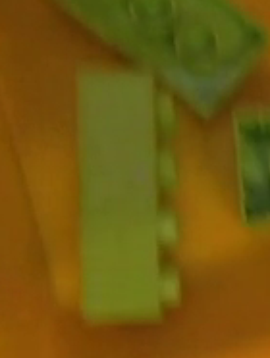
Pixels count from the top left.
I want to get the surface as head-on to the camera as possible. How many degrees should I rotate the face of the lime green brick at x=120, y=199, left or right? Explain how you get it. Normal (right, down, forward): x=-0.04, y=-0.20, z=-0.98
Result: Turn it right by 3 degrees
